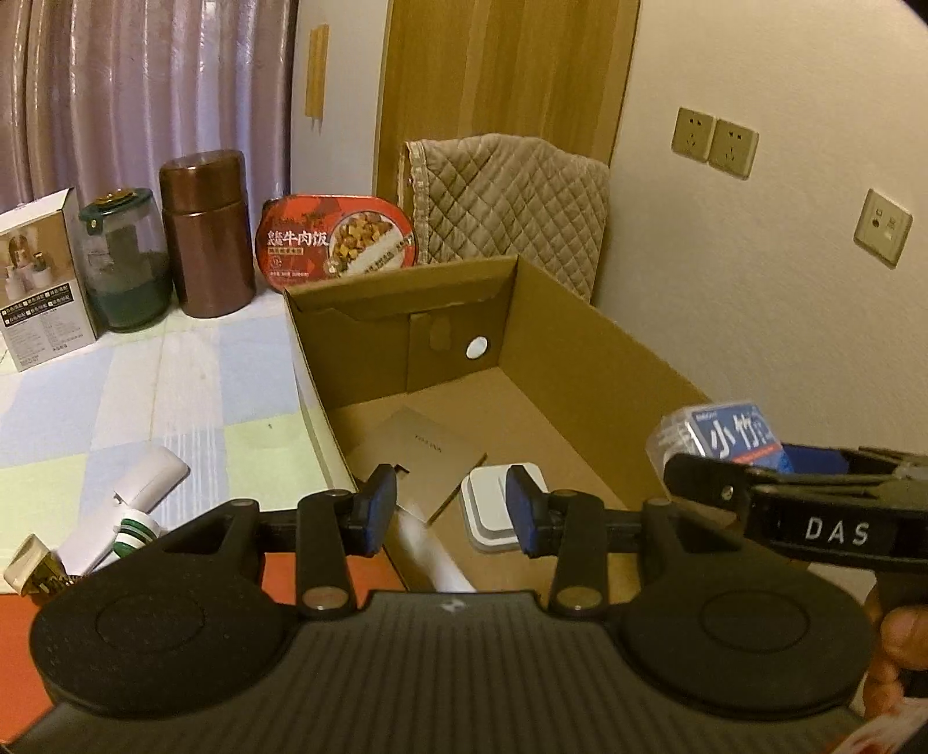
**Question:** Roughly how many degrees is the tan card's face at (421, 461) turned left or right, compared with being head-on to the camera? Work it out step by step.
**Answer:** Normal (right, down, forward): [0.13, -0.77, -0.63]
Result: Right by 4°.

